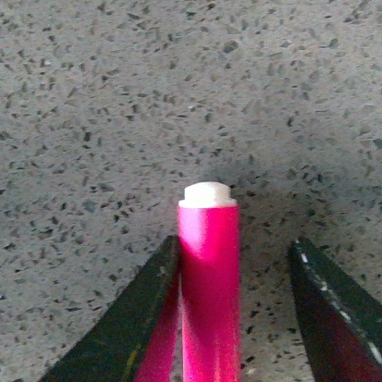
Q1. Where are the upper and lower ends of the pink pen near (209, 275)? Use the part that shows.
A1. (210, 182) and (208, 381)

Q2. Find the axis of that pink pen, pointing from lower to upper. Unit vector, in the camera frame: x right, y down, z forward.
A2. (0.01, -1.00, -0.07)

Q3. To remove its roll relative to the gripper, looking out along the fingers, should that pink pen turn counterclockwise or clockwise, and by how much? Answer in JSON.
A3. {"turn": "CW", "degrees": 1}

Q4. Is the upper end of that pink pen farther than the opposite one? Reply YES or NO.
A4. NO

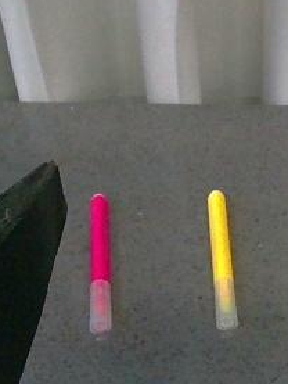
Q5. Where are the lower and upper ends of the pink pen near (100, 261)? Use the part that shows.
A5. (100, 333) and (99, 194)

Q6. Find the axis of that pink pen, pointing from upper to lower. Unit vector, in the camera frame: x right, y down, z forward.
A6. (0.08, 0.70, -0.71)

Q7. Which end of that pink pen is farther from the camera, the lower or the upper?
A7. Upper.

